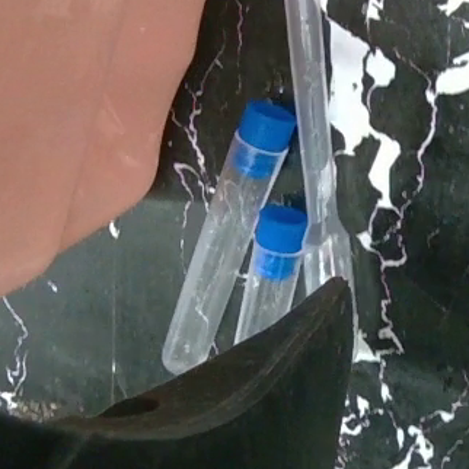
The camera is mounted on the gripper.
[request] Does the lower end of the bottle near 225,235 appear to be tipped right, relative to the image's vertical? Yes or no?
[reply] No.
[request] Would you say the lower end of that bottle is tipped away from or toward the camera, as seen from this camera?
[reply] Away from the camera.
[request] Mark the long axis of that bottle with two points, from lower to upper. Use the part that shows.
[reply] 178,374 and 270,103
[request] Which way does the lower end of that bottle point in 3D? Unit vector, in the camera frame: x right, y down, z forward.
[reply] (-0.26, 0.80, 0.54)
